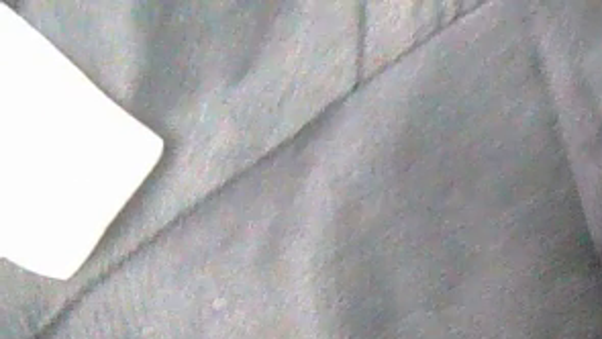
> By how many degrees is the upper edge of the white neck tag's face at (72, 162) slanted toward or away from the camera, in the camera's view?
toward the camera by 11°
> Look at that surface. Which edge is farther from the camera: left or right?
the left edge
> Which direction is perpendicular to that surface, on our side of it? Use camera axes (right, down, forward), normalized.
[-0.21, 0.15, -0.97]
